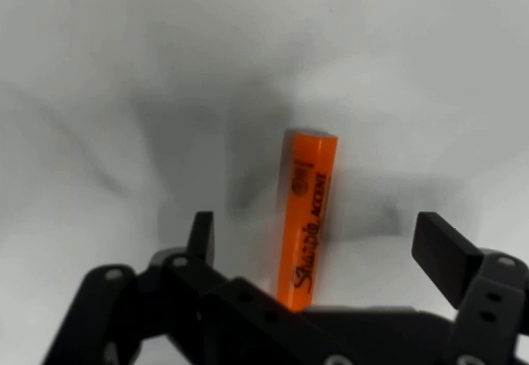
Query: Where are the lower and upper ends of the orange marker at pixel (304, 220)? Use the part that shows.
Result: (293, 311) and (315, 133)
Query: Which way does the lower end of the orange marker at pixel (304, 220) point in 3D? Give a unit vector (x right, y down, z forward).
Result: x=-0.10, y=0.98, z=0.17
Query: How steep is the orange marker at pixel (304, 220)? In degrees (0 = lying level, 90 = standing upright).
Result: 4 degrees
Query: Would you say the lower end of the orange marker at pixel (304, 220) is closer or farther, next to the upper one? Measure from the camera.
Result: Farther
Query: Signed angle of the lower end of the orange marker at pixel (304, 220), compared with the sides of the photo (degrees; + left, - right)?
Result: 7
